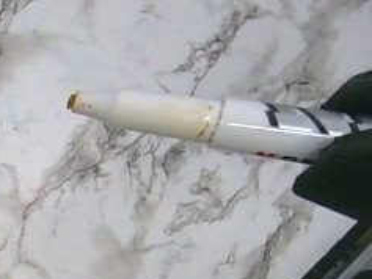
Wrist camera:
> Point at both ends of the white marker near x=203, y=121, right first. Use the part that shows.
x=363, y=144 and x=68, y=100
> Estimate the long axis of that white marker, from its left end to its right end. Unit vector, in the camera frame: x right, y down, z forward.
x=0.97, y=0.24, z=0.03
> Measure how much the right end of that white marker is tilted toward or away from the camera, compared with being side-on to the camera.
Away from the camera by 3 degrees
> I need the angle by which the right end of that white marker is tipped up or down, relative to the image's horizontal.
Down by 8 degrees
